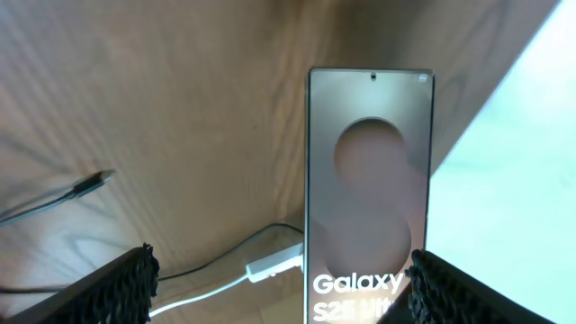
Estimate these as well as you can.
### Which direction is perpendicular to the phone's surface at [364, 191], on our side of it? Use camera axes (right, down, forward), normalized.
x=0.10, y=0.17, z=-0.98

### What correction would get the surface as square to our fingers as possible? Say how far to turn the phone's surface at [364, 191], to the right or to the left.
Turn it to the left by 7 deg

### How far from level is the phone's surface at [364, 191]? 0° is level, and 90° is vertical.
45 deg

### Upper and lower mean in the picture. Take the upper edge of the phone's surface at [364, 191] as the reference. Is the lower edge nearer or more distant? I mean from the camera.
More distant

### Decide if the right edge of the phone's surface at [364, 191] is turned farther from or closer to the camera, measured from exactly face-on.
Farther from the camera

